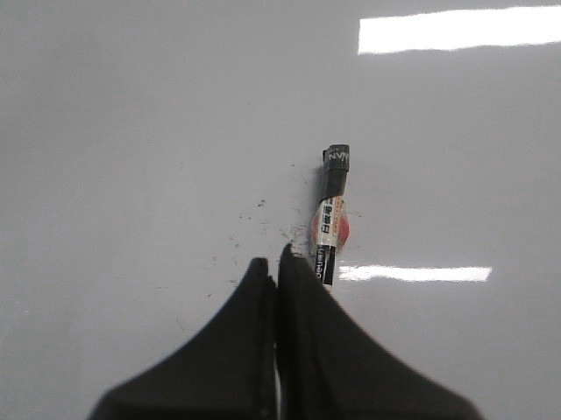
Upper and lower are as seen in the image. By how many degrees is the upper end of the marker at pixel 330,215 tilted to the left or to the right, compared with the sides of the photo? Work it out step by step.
Ends: upper 338,144; lower 322,288
Result: To the right by 7°.

